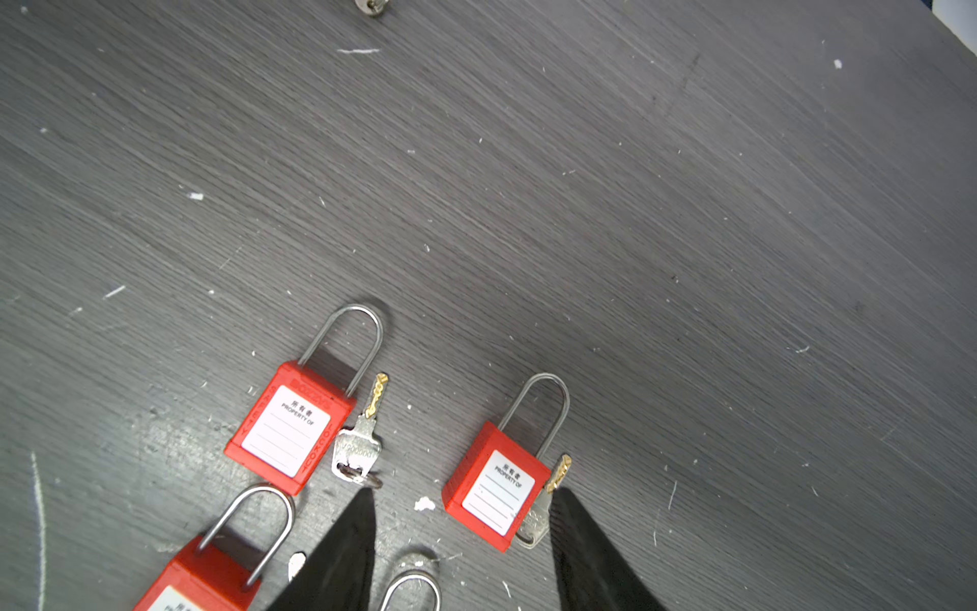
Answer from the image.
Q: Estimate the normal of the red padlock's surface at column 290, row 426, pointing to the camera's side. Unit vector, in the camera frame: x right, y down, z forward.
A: [0.24, -0.09, -0.97]
